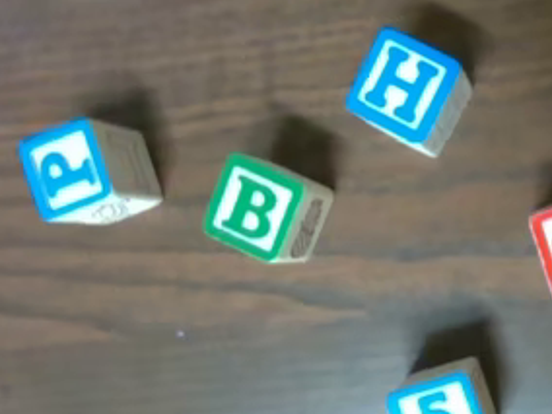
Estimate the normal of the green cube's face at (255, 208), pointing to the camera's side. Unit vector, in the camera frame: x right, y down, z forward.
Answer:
[-0.43, -0.06, -0.90]
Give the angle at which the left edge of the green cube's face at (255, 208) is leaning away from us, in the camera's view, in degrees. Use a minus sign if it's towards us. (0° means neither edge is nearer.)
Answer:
27
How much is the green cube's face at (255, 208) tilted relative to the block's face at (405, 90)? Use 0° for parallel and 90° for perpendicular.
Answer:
1°
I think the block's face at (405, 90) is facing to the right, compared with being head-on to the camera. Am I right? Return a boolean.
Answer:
False
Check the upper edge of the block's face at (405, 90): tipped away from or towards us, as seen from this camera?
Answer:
Away from us
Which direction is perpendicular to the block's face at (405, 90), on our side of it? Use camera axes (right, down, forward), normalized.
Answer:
[-0.41, -0.07, -0.91]
